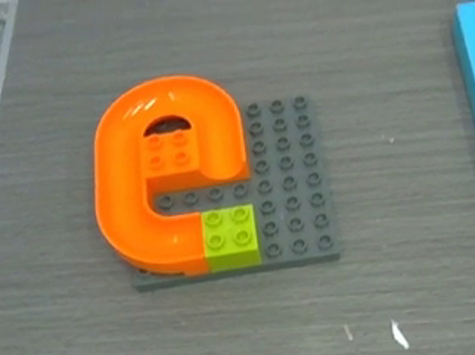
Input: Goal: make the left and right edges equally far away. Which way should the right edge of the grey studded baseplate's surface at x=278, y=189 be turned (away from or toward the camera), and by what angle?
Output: turn it away from the camera by 6°
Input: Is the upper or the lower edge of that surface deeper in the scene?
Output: upper
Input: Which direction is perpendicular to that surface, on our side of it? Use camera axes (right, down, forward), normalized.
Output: (-0.14, -0.60, -0.79)
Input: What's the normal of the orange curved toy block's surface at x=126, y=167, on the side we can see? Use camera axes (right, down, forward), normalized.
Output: (-0.15, -0.59, -0.79)
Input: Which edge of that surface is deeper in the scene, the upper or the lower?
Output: upper
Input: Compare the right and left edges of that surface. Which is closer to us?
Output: right
